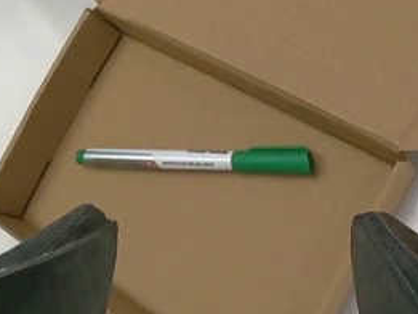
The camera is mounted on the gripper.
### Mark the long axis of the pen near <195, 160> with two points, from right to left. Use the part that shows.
<313, 160> and <75, 159>

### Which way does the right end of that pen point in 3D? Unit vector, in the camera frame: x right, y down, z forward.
x=0.87, y=0.00, z=-0.49

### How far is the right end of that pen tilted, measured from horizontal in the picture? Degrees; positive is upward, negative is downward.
0

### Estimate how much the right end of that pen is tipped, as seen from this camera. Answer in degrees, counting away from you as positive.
-32

